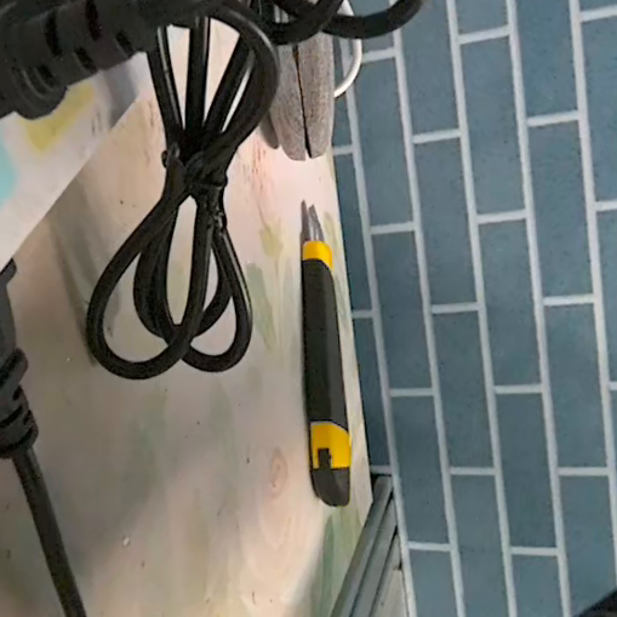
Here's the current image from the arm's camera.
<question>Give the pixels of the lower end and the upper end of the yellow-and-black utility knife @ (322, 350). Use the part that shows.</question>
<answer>(333, 506) and (311, 202)</answer>
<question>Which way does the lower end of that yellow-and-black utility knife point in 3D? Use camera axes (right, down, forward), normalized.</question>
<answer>(0.07, 0.99, -0.15)</answer>
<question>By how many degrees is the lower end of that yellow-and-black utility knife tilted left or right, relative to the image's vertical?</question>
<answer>4 degrees right</answer>
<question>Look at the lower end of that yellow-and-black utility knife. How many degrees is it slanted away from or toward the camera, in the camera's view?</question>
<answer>6 degrees toward the camera</answer>
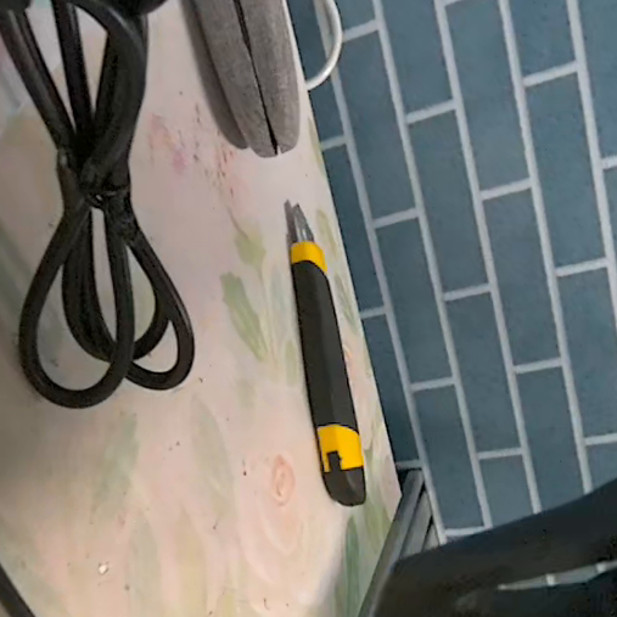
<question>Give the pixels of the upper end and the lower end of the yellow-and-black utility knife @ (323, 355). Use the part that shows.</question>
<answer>(296, 201) and (350, 507)</answer>
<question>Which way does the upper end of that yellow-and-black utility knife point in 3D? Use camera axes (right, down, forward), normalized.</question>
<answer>(-0.19, -0.97, 0.16)</answer>
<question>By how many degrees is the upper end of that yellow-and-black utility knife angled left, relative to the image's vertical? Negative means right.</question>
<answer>10</answer>
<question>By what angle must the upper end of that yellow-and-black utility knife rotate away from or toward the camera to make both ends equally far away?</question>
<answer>turn it 7 degrees toward the camera</answer>
